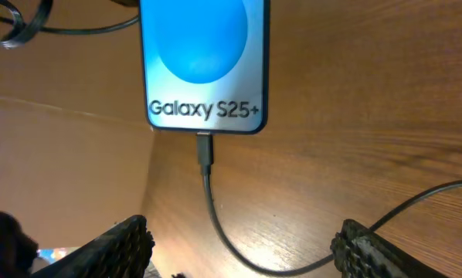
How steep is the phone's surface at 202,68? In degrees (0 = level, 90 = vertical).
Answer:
43°
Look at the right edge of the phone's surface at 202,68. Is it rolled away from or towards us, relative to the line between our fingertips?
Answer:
towards
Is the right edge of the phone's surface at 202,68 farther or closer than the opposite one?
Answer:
closer
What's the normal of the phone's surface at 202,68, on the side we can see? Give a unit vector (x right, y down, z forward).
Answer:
x=-0.27, y=0.17, z=-0.95
